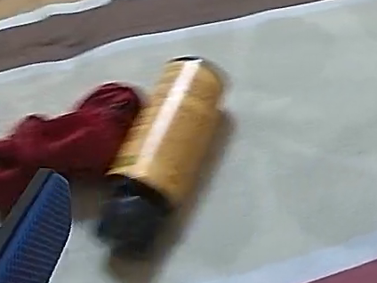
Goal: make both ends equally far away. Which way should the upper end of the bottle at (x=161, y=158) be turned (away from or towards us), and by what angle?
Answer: Turn it 21° towards us
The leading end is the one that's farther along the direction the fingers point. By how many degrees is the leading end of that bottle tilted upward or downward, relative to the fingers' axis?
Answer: 37° upward
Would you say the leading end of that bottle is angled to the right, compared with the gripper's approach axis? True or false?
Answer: True
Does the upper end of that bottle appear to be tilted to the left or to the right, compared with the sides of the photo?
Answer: To the right
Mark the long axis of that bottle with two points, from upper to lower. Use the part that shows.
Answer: (x=202, y=59) and (x=121, y=257)
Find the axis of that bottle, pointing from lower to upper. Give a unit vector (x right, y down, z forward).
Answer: (0.34, -0.85, 0.40)
